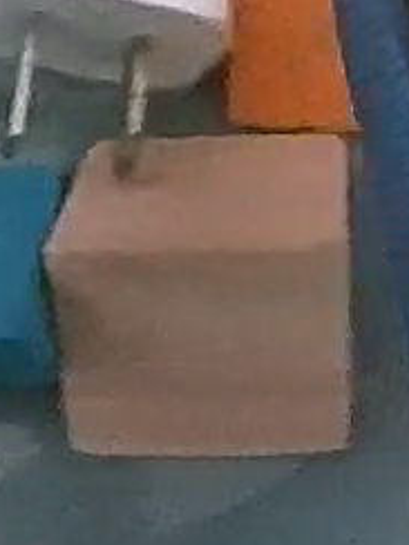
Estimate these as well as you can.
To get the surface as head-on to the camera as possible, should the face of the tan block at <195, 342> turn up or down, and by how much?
turn it 30° up
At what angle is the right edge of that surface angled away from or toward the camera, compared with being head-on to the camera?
5° toward
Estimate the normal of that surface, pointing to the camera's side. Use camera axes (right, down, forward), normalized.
x=-0.07, y=0.45, z=-0.89
